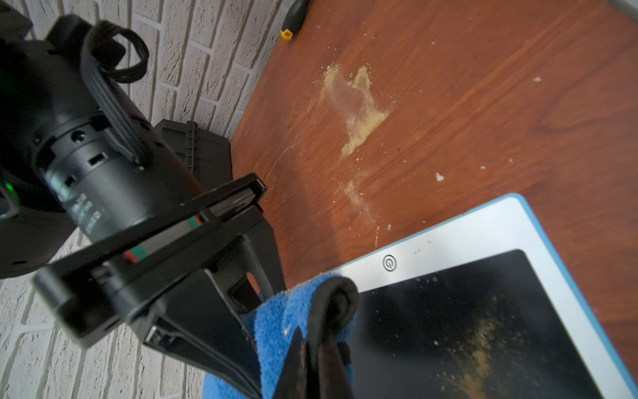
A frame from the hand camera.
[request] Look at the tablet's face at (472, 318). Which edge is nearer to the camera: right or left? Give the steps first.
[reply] Normal (right, down, forward): [-0.78, -0.11, -0.62]
Result: right
